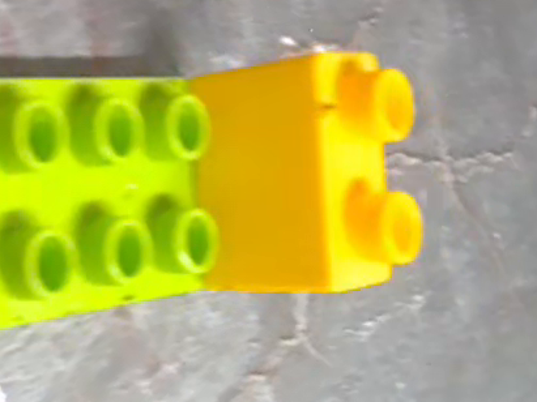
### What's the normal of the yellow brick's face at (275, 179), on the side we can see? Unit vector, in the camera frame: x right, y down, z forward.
x=-0.33, y=0.06, z=-0.94

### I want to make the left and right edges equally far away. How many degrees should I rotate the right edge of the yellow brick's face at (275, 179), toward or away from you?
Turn it 19° away from me.

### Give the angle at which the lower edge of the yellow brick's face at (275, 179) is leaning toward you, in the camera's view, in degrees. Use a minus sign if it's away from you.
-3

